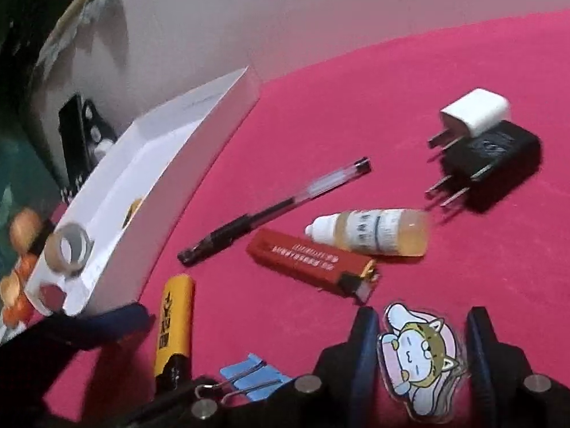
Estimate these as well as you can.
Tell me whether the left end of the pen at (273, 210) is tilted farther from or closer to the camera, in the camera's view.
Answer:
Farther from the camera.
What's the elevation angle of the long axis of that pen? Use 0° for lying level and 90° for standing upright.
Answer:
2 deg.
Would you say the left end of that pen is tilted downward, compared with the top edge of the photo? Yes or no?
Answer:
Yes.
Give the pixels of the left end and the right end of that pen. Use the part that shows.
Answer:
(179, 262) and (370, 163)
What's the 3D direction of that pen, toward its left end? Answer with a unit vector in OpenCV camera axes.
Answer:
[-0.87, 0.43, 0.26]
